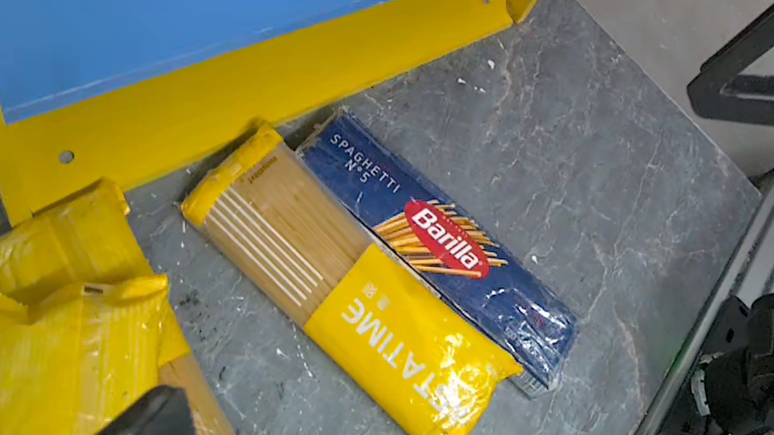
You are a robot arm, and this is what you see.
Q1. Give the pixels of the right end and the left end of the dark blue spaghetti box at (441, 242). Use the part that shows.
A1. (570, 364) and (317, 126)

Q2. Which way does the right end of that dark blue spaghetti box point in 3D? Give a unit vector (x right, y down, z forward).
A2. (0.75, 0.66, -0.08)

